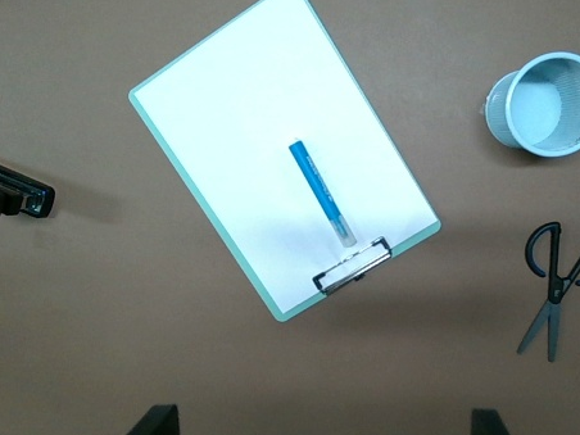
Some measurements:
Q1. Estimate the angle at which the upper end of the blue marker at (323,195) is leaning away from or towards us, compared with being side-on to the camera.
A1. towards by 6 degrees

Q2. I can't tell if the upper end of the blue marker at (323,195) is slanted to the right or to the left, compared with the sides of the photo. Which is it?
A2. left

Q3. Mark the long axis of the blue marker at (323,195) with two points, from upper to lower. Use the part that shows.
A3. (294,142) and (351,246)

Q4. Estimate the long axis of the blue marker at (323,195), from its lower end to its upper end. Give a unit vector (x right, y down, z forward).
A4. x=-0.49, y=-0.87, z=-0.11

